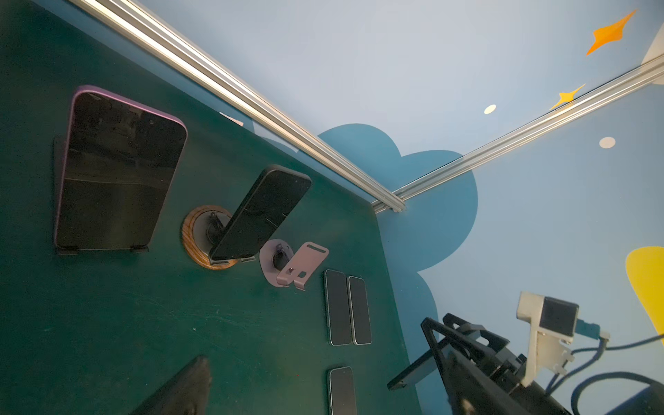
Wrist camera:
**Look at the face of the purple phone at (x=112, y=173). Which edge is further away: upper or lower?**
The lower edge.

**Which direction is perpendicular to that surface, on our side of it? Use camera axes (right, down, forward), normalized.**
(0.55, 0.65, -0.52)

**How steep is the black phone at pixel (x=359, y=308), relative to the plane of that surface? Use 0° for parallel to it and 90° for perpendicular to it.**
61 degrees.

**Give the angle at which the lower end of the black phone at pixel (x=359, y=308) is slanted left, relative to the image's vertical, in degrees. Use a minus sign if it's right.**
-7

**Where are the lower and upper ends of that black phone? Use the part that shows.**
(x=363, y=344) and (x=355, y=275)

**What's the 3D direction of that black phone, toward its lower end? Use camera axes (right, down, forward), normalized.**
(0.09, 0.86, -0.51)

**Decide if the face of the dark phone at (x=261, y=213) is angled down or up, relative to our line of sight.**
Down.

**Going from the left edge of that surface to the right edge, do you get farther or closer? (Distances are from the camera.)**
Farther.

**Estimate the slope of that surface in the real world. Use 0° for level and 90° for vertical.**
70 degrees.

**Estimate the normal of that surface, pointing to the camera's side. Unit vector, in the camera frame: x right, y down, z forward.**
(0.51, 0.73, -0.46)

